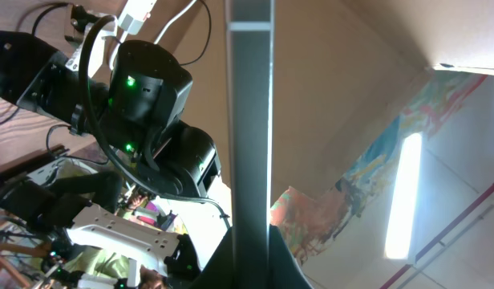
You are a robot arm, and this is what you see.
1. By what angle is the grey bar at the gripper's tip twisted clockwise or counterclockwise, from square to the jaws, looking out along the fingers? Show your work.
Ends: upper 250,0; lower 251,288
Axis, lower to upper (right, down, forward): x=-0.01, y=-0.95, z=-0.30
Fingers: x=0.04, y=-0.44, z=0.90
Result: 0 degrees
